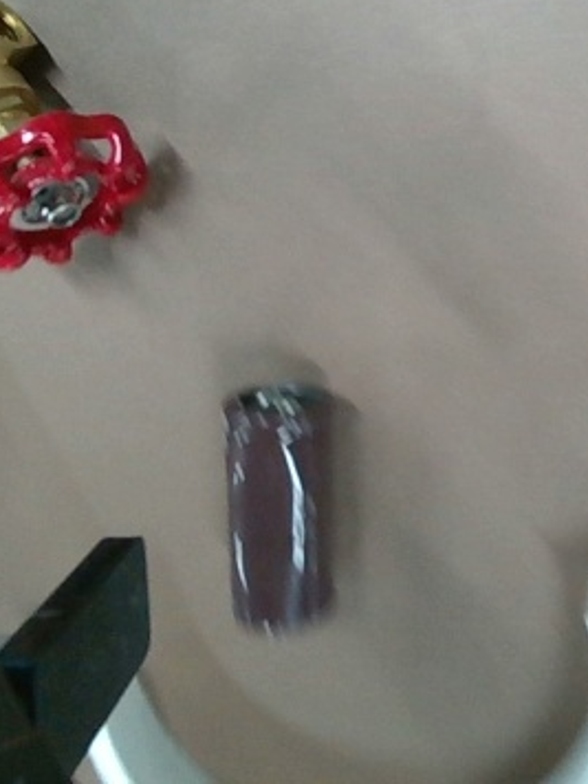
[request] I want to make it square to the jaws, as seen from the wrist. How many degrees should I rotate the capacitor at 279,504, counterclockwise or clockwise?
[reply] turn it CW by 1 degree
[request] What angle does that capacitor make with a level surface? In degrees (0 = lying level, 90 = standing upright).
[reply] 2 degrees
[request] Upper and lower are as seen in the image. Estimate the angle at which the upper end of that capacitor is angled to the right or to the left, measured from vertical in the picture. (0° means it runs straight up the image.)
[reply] left by 4 degrees
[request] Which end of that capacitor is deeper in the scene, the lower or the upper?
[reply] lower
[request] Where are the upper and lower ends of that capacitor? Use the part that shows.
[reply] 272,385 and 288,631
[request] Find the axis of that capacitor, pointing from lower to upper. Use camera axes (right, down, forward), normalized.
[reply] (-0.07, -0.97, -0.25)
